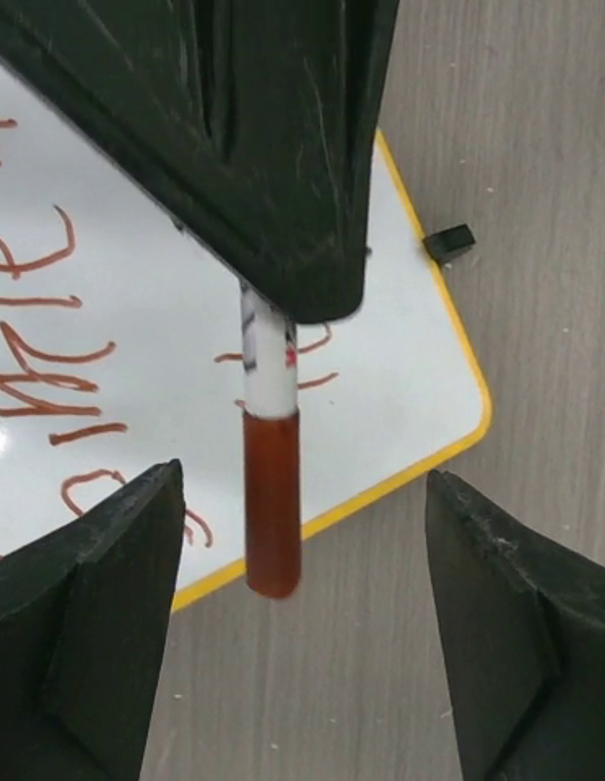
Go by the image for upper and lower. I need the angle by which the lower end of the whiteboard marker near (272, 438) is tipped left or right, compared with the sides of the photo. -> right by 1 degree
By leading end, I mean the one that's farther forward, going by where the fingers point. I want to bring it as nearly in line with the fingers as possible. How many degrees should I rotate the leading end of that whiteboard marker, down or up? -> turn it down by 64 degrees
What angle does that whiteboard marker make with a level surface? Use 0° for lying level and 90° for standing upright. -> 20 degrees
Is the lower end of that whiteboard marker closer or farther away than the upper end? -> farther away
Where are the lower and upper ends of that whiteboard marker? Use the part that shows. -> (275, 598) and (270, 283)
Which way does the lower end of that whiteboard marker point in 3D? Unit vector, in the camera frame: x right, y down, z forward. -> (0.00, 0.92, 0.40)
